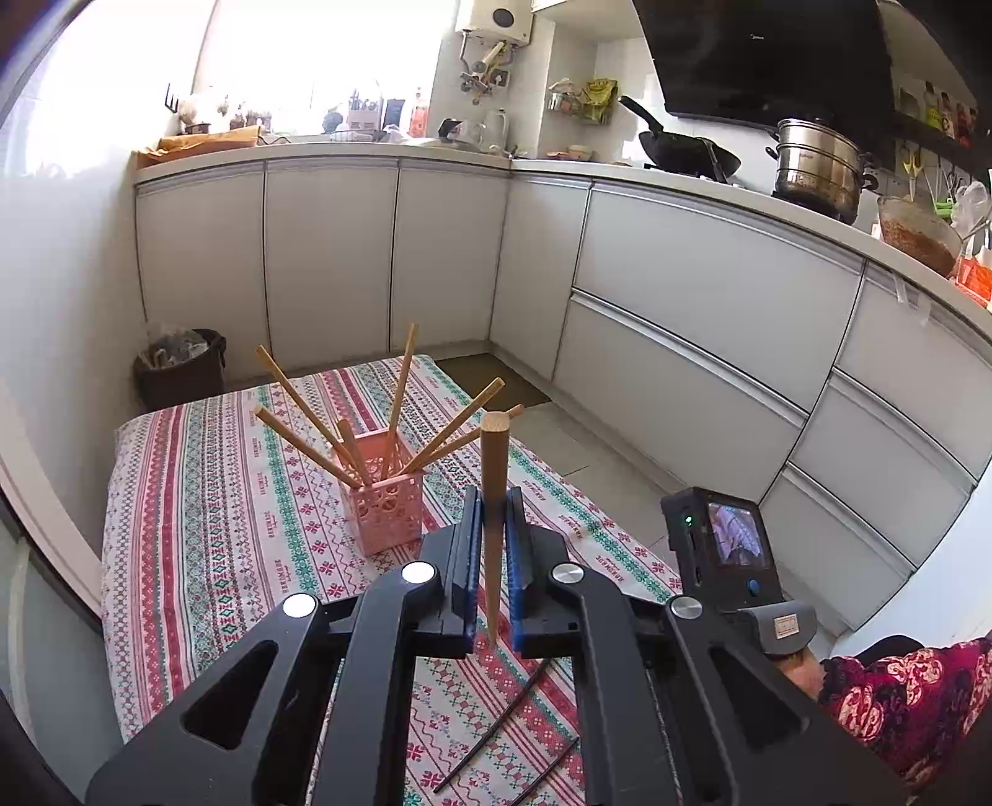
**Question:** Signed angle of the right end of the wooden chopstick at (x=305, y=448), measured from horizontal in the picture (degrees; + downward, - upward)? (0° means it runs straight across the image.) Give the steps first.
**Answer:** Ends: right (x=358, y=487); left (x=255, y=407)
Result: 38

